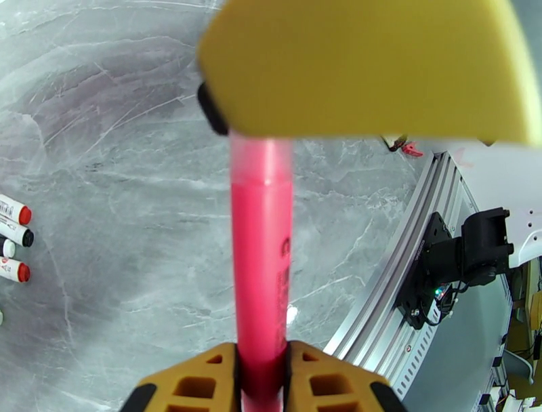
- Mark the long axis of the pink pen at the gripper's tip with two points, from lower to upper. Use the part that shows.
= (261, 411) and (262, 131)
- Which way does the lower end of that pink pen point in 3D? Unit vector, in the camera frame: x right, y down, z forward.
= [-0.01, 0.97, 0.22]
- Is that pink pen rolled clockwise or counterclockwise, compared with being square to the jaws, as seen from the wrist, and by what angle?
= 0°
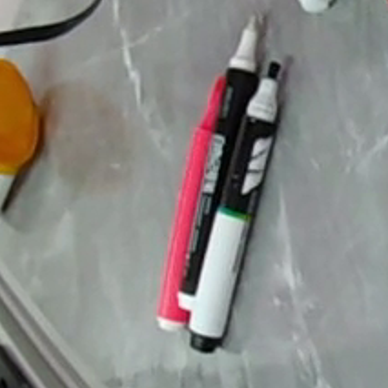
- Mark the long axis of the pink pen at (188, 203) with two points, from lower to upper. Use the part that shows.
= (162, 330) and (219, 76)
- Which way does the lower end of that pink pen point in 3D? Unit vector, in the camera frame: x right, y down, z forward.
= [-0.23, 0.97, 0.02]
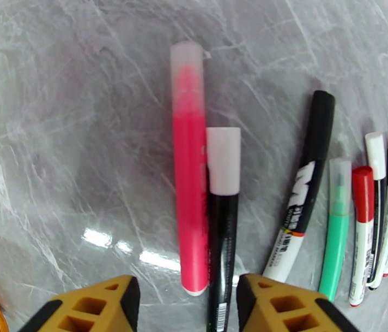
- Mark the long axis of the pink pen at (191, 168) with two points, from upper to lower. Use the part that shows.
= (186, 41) and (195, 295)
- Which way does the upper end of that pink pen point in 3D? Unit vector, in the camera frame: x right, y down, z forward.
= [-0.03, -0.99, -0.11]
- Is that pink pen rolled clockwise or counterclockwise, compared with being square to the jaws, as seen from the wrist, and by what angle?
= 2° counterclockwise
